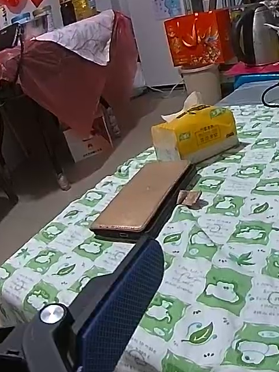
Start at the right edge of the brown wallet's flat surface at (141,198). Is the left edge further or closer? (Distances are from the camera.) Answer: further
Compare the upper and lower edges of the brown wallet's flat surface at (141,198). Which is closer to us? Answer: lower
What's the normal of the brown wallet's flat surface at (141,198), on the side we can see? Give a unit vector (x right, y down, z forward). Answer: [-0.30, -0.85, -0.43]
